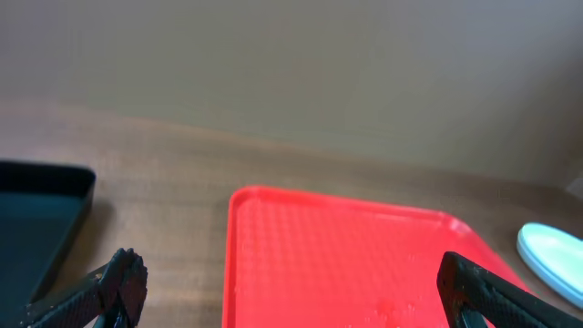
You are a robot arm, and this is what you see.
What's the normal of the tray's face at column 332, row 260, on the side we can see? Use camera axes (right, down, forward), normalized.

[0.26, -0.83, -0.49]

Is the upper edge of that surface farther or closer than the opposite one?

Farther.

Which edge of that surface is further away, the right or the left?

Right.

